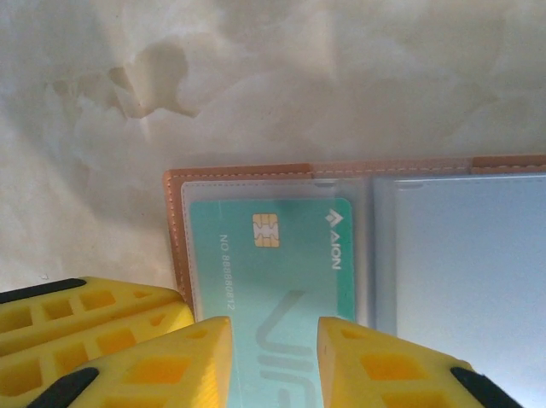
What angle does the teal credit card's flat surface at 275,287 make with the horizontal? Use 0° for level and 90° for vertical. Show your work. Normal (right, down, forward): [-0.40, 0.17, -0.90]
Up: [-0.41, 0.18, -0.89]
Result: 1°
